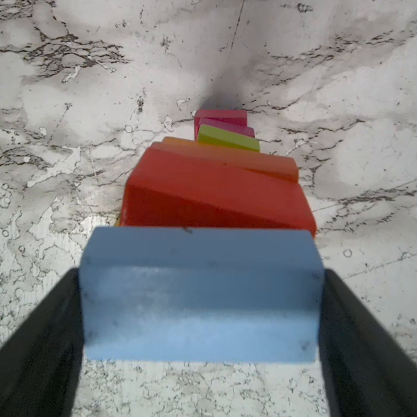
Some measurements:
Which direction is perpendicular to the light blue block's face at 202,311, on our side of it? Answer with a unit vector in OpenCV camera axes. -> x=0.03, y=0.47, z=-0.88
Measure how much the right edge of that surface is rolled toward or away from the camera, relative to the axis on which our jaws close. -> away from the camera by 1°
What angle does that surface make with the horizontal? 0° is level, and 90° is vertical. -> 7°
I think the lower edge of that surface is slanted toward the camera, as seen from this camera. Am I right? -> no
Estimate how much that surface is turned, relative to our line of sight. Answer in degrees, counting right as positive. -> 2
